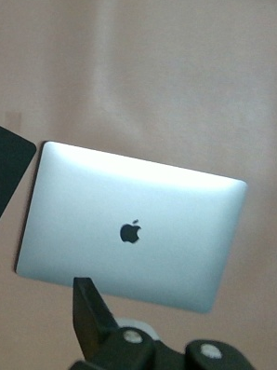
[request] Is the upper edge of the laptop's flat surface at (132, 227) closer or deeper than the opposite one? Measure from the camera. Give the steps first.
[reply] Normal (right, down, forward): x=0.34, y=0.21, z=-0.92
Result: closer
